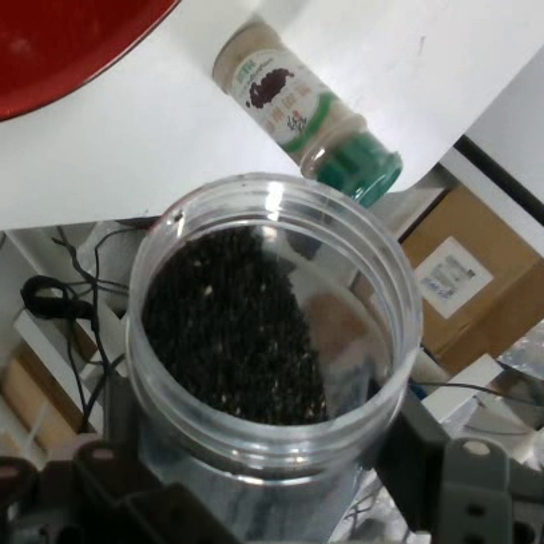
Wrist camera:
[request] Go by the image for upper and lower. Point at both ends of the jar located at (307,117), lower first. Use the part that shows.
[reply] (383,194) and (230,39)
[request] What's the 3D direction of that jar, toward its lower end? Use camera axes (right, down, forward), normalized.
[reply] x=0.62, y=0.73, z=-0.29
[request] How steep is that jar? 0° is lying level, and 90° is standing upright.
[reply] 87°
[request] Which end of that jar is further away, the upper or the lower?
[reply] upper
